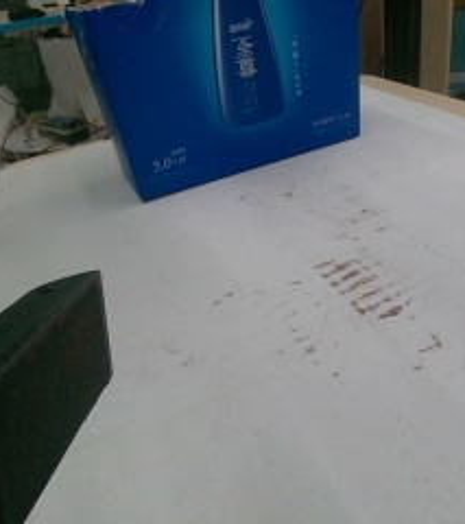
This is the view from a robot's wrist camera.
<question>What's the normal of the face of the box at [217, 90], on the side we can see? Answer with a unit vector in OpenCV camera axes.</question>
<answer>[0.35, 0.46, -0.82]</answer>
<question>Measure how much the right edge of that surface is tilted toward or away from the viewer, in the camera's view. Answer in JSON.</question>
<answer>{"direction": "away", "degrees": 19}</answer>
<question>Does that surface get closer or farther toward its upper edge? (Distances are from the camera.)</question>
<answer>closer</answer>
